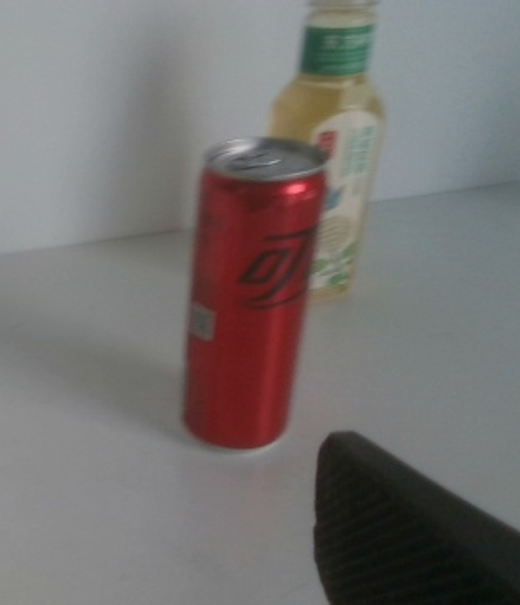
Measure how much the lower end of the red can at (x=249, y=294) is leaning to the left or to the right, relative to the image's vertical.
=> left by 5 deg
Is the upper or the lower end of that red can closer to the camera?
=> upper
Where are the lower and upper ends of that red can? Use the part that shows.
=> (x=234, y=448) and (x=264, y=138)
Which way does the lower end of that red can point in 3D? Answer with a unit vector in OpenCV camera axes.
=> x=-0.09, y=0.86, z=0.51
